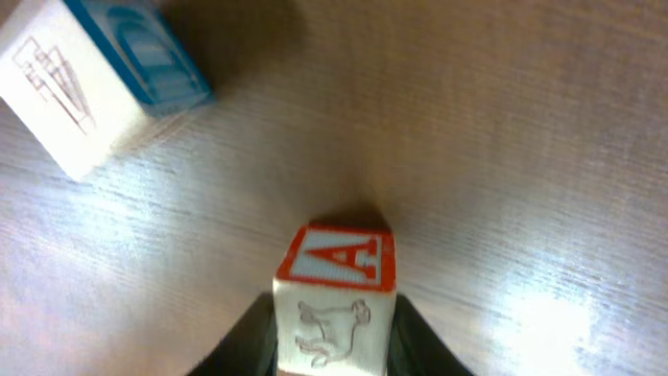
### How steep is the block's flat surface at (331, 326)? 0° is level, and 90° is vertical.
9°.

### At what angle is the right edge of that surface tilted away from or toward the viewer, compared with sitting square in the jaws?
Toward the viewer by 4°.

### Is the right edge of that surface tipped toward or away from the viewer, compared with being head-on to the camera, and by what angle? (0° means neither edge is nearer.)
Toward the viewer by 5°.

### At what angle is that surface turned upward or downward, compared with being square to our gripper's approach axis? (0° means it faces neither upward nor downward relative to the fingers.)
Upward by 10°.

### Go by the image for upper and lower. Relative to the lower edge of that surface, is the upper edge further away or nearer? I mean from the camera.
Nearer.

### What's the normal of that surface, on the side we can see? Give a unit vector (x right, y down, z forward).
x=-0.07, y=0.25, z=-0.97

